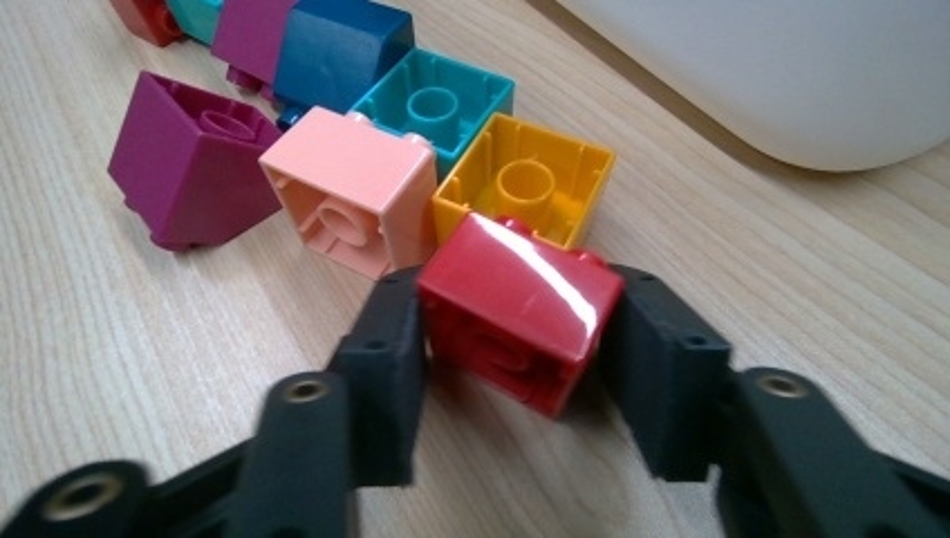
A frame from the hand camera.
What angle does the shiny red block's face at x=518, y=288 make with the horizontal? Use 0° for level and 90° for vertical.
2°.
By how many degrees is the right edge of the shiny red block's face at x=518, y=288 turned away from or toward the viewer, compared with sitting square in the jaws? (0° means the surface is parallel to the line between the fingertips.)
Toward the viewer by 2°.
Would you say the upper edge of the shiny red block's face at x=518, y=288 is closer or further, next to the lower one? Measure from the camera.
Further.
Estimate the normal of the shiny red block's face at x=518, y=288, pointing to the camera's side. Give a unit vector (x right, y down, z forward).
(-0.03, -0.55, -0.83)
